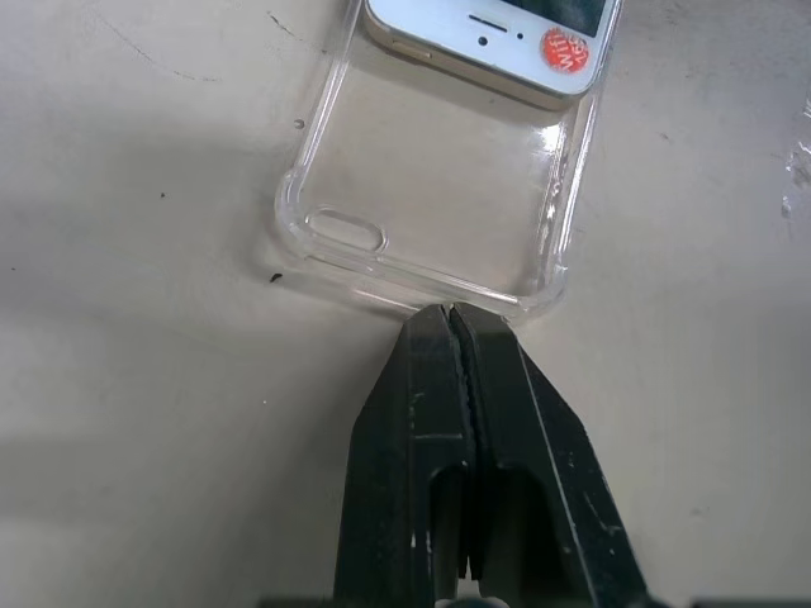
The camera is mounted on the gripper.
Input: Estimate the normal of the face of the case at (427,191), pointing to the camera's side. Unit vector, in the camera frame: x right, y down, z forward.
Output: x=0.17, y=-0.17, z=-0.97
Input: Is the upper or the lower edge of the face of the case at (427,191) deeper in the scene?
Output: upper
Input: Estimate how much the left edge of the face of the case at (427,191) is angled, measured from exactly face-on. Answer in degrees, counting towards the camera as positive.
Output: 13
